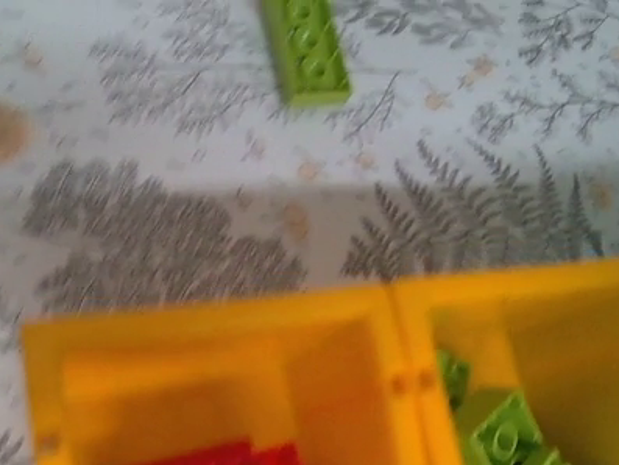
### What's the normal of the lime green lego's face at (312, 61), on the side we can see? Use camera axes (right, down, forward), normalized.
x=0.35, y=-0.41, z=-0.84

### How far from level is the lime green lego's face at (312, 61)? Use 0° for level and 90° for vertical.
2°

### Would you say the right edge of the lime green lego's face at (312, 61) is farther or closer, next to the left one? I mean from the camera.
Farther

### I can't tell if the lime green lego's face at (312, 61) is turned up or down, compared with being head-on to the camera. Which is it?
Up

